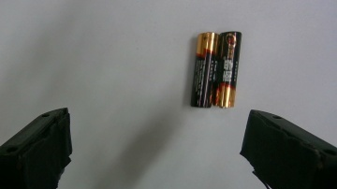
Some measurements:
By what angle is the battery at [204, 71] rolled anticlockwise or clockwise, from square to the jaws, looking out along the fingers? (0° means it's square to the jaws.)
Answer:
Clockwise by 4 degrees
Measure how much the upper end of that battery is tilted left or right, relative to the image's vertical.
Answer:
Right by 6 degrees
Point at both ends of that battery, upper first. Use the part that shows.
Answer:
[208, 32] and [200, 107]
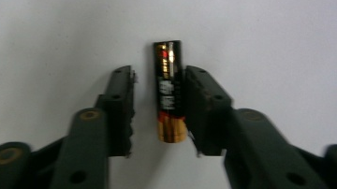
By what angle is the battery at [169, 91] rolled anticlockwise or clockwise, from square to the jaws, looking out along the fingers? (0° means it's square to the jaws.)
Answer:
Anticlockwise by 2 degrees
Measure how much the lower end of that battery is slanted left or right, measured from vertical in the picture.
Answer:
Right by 1 degree
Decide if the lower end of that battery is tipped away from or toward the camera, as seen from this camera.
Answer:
Away
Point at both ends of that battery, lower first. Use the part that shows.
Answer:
[170, 142] and [168, 41]
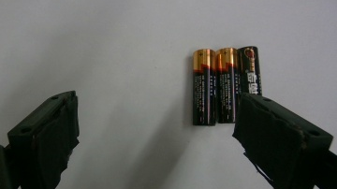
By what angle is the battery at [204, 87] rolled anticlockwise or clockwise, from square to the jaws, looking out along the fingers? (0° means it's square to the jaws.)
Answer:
Clockwise by 3 degrees
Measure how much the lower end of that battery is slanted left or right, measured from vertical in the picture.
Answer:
0 degrees
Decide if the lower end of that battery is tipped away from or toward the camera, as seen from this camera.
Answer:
Toward
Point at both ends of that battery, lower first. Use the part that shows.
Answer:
[204, 125] and [204, 49]
